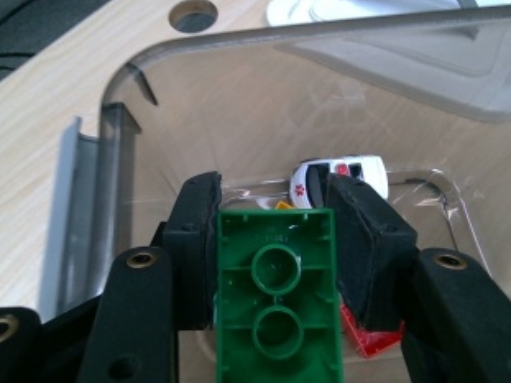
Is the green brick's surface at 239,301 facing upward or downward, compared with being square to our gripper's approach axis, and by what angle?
upward by 39°
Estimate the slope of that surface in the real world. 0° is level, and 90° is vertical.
5°
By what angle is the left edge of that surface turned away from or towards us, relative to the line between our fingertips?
towards us by 2°
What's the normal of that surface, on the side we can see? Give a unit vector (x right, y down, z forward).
(0.07, -0.36, -0.93)
